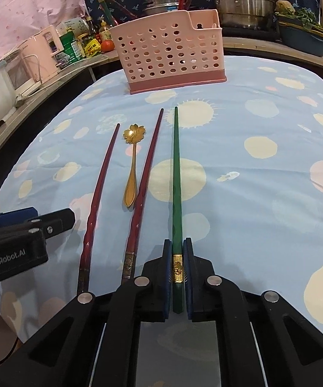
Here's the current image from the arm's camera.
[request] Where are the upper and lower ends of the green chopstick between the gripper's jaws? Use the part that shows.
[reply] x=176, y=106 and x=178, y=313
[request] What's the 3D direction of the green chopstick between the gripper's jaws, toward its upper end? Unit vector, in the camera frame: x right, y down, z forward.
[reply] [0.04, -0.78, 0.62]
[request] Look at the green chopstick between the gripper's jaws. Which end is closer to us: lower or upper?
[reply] the lower end
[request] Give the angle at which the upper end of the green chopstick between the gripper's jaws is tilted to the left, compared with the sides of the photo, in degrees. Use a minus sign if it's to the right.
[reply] 1
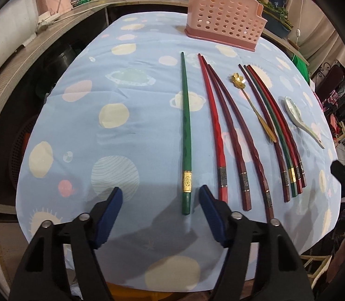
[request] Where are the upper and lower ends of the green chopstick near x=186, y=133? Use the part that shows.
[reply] x=181, y=52 and x=185, y=214
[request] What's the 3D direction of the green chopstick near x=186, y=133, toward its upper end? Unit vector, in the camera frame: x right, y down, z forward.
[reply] [0.03, -0.93, 0.37]
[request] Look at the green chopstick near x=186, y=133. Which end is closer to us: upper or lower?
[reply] the lower end
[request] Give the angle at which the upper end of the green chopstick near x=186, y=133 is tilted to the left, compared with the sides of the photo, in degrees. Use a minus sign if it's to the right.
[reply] 1
